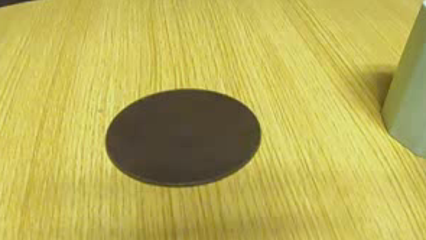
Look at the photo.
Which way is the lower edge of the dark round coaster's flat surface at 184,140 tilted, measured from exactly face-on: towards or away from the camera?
Towards
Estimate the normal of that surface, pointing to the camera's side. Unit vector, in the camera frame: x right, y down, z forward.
[0.04, -0.76, -0.65]
